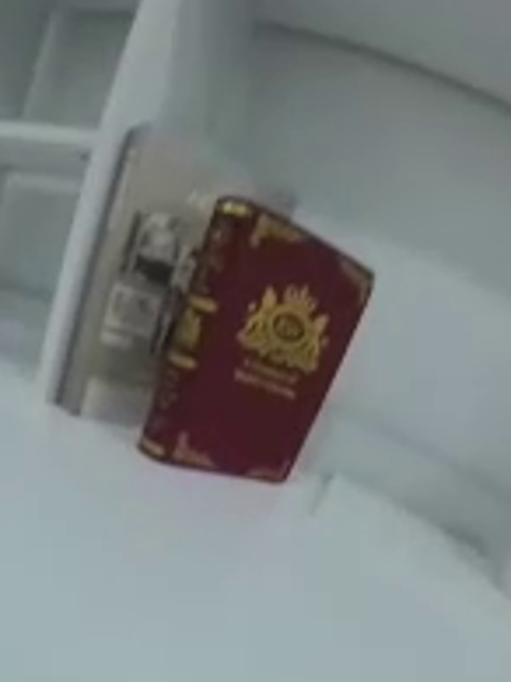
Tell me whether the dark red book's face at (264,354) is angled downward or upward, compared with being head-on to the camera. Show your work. Normal (right, down, forward): x=0.57, y=0.21, z=-0.80
Result: Down
